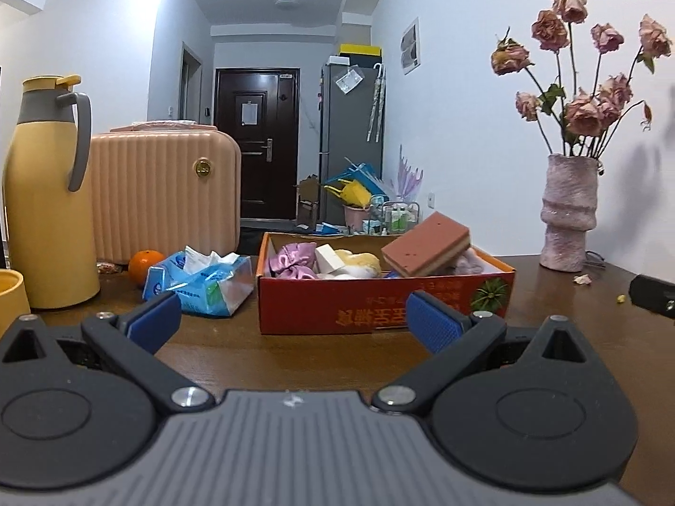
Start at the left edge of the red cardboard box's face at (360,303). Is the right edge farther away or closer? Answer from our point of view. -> Farther away
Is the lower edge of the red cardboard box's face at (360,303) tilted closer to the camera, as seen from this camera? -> No
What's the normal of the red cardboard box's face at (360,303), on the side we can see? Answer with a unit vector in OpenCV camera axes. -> [0.13, 0.31, -0.94]
